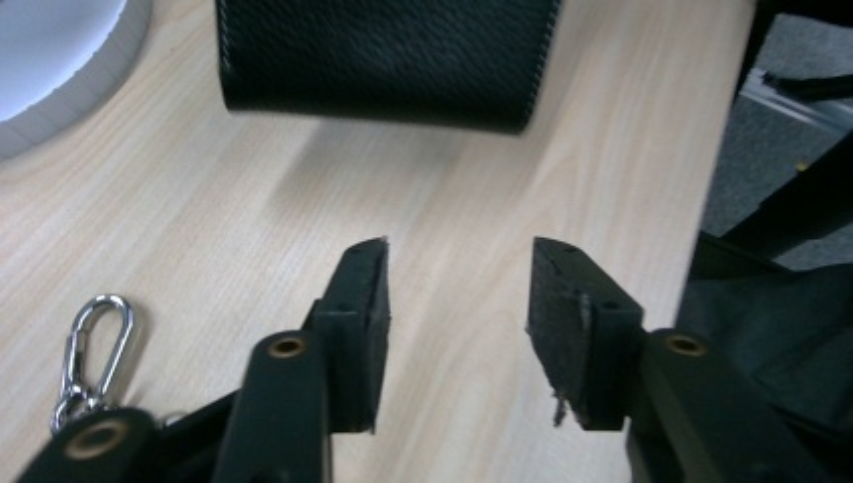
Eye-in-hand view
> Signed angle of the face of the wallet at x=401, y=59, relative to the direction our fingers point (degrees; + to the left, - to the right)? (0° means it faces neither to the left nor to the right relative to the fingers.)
-2
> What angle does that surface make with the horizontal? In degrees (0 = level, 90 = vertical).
36°
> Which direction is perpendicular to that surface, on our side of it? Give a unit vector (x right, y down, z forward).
x=0.03, y=0.27, z=-0.96
